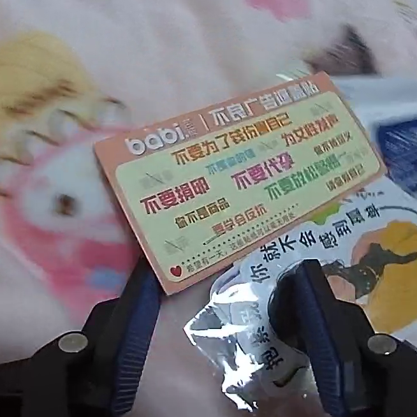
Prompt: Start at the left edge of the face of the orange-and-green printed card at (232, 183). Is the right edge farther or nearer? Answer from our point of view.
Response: Farther

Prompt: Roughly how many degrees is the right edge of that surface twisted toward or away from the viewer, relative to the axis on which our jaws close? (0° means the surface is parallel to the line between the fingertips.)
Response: 19° away

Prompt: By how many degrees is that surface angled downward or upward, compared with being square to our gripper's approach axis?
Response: 36° up

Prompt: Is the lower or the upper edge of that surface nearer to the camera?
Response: Lower

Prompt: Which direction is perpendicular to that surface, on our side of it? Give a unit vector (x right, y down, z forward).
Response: [0.31, -0.24, -0.92]

